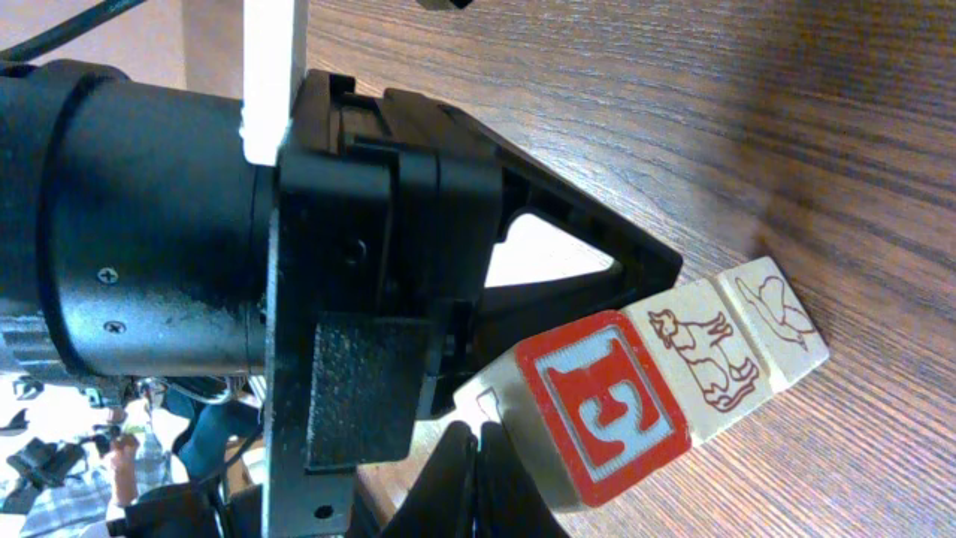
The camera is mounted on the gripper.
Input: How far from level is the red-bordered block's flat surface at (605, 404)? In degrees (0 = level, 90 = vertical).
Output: 80°
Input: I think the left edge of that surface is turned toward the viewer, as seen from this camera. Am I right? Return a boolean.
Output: true
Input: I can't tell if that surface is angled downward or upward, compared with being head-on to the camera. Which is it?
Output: up
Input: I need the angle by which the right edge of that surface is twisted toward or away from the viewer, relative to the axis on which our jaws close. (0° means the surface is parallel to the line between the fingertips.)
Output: away by 21°
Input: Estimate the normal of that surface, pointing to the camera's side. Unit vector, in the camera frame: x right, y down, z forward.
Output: [0.36, -0.45, -0.82]
